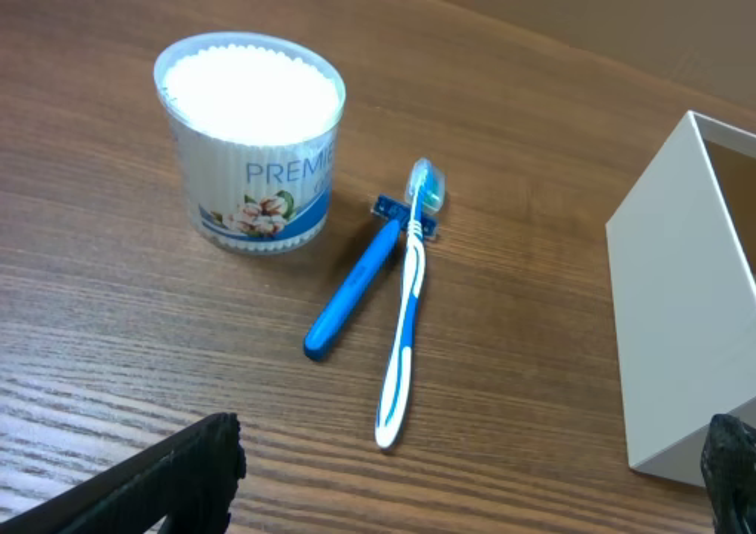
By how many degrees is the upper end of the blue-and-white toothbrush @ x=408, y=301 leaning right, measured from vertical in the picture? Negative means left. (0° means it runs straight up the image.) 8
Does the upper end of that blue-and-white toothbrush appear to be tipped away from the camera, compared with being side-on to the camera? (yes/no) yes
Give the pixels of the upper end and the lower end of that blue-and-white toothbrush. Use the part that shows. x=428, y=159 and x=387, y=449
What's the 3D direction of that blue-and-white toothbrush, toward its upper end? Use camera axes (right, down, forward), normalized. x=0.15, y=-0.80, z=0.59
